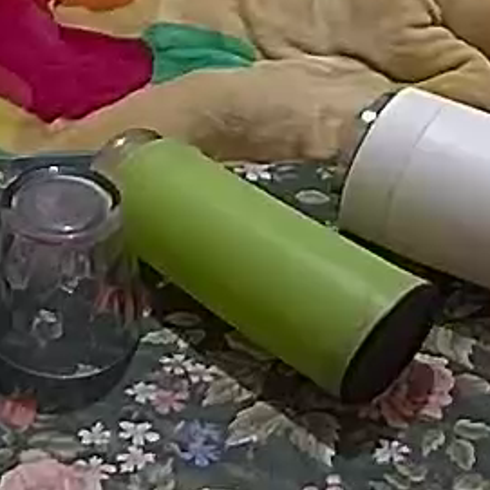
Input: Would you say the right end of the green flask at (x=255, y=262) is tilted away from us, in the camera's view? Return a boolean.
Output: false
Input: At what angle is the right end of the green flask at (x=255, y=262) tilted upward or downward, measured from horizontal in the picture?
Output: 37° down
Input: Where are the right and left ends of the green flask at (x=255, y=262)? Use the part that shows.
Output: (x=405, y=368) and (x=109, y=147)
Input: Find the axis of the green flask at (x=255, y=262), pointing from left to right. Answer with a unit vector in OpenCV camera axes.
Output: (0.68, 0.55, -0.48)
